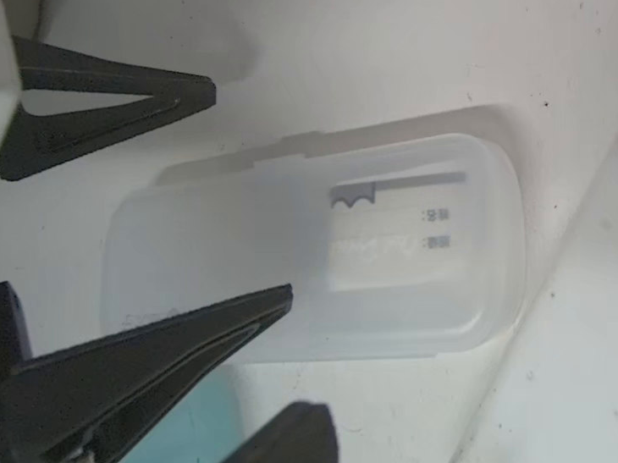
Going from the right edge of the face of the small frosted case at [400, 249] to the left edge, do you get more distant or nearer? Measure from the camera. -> More distant
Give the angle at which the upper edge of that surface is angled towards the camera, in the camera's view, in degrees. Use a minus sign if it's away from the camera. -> 4
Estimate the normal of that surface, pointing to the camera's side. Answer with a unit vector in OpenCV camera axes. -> (-0.68, 0.01, -0.73)
